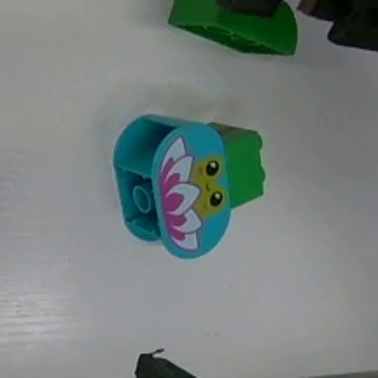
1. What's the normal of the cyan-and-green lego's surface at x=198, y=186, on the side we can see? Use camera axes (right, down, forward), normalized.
[0.62, 0.21, -0.75]
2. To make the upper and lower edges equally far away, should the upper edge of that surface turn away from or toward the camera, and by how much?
turn it away from the camera by 16 degrees
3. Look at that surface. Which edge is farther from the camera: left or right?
right
